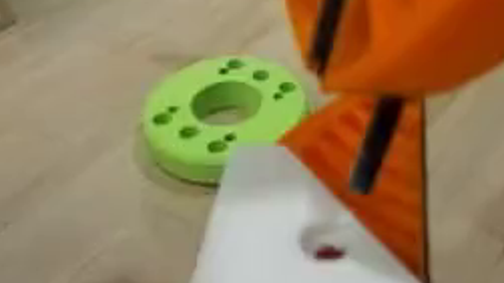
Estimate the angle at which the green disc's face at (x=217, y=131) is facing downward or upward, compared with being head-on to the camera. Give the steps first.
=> Normal (right, down, forward): [-0.10, -0.73, -0.68]
Result: 48 deg up.
